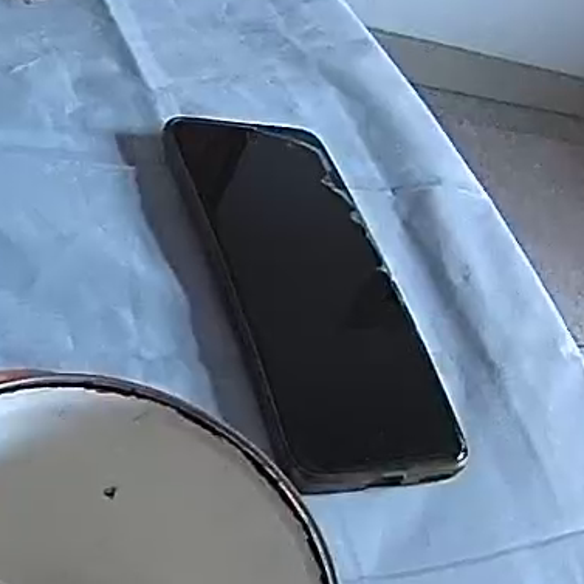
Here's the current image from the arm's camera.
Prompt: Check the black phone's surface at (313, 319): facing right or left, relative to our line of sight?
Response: right

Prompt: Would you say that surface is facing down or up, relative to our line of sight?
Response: up

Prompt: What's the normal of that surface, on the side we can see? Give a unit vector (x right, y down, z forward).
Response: [0.42, -0.66, -0.62]

